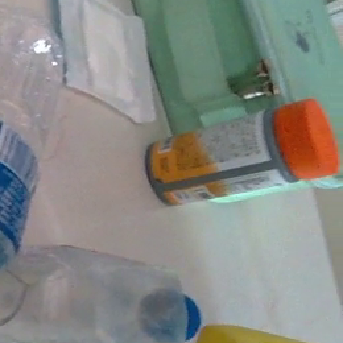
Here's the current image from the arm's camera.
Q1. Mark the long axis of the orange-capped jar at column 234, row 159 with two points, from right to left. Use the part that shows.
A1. column 333, row 130 and column 150, row 183

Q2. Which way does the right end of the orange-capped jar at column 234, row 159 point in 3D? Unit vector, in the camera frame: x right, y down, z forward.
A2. (0.87, -0.29, -0.40)

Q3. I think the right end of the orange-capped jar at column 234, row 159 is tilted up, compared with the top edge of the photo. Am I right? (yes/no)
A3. Yes

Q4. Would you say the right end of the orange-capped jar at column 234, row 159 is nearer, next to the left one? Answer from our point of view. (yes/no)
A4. Yes

